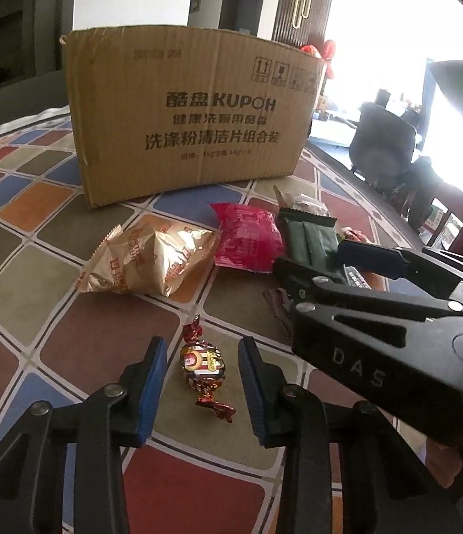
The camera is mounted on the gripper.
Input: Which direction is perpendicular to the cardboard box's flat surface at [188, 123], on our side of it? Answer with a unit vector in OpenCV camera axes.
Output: (0.49, 0.72, -0.49)
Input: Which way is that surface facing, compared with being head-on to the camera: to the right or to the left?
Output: To the right.
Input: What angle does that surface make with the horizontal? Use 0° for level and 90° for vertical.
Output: 90 degrees.
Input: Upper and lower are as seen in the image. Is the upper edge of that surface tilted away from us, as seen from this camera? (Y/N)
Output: N
